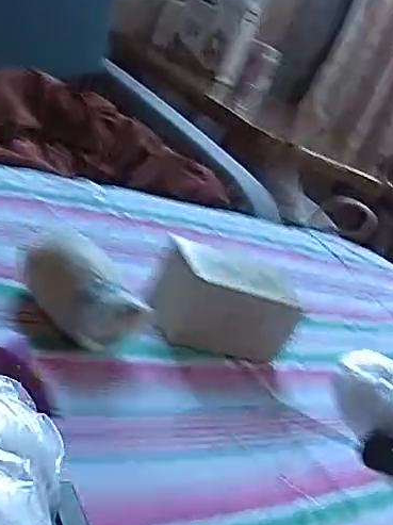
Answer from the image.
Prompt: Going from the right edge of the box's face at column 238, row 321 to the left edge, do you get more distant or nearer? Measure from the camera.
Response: Nearer.

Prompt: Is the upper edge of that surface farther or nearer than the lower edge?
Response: Nearer.

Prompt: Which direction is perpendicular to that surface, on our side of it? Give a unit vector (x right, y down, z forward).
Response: x=0.40, y=0.47, z=-0.79

